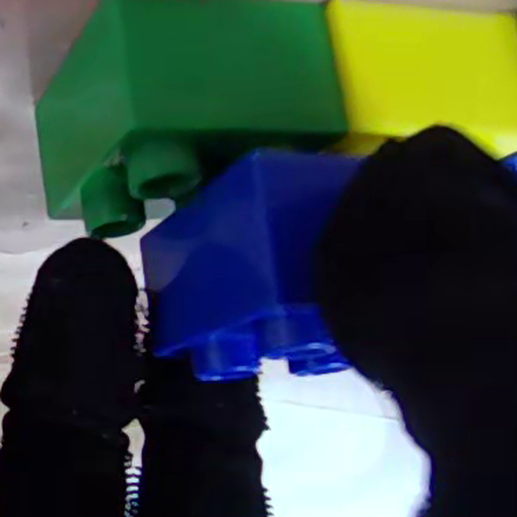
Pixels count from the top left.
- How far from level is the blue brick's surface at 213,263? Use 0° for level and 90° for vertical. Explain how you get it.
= Normal (right, down, forward): [-0.80, -0.09, -0.60]
Up: [0.17, 0.95, -0.26]
Result: 86°
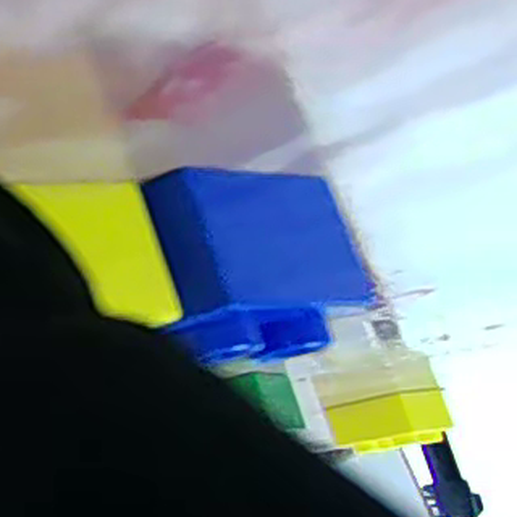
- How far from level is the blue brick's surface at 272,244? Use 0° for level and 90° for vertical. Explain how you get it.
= Normal (right, down, forward): [0.83, -0.35, -0.45]
Up: [0.31, 0.92, -0.22]
Result: 88°
